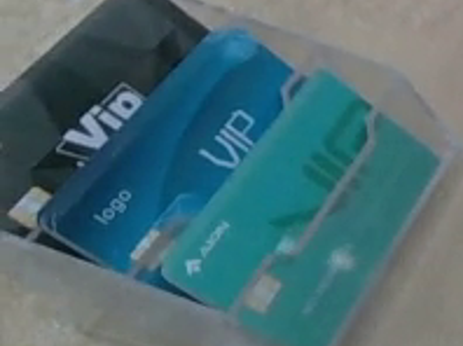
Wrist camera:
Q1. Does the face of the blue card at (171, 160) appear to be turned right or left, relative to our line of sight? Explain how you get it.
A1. Normal (right, down, forward): x=0.27, y=-0.22, z=-0.94
Result: Right

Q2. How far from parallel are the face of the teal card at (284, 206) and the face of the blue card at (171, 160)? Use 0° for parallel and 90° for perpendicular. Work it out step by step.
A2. Normal (right, down, forward): x=0.26, y=-0.28, z=-0.92
Other normal: x=0.27, y=-0.22, z=-0.94
Result: 4 degrees

